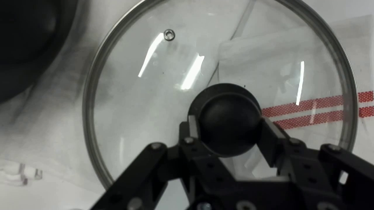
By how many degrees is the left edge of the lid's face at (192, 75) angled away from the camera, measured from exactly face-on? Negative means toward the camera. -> -2
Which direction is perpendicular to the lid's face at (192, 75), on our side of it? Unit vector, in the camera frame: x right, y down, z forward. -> [0.02, 0.06, -1.00]
